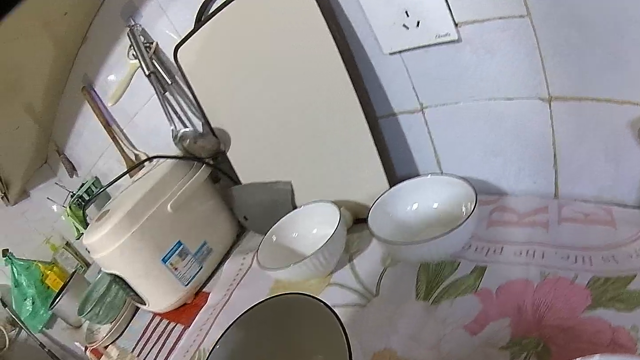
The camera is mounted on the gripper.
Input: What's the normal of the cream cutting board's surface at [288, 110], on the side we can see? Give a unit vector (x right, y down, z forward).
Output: [-0.52, 0.46, -0.72]
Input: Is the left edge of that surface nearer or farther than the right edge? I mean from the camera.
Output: Farther.
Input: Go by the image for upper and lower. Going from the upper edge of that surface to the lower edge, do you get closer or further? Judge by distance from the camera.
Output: Further.
